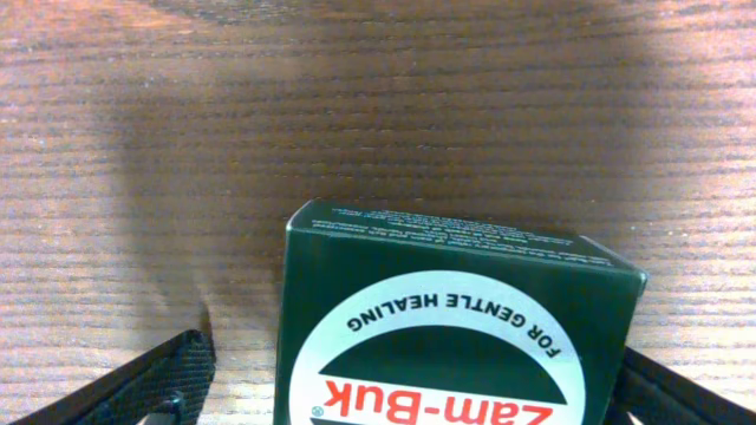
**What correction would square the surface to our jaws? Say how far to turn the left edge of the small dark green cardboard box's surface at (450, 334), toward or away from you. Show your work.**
Normal (right, down, forward): (-0.01, 0.17, -0.98)
Line between the fingertips: (1.00, 0.01, -0.01)
Result: 0°

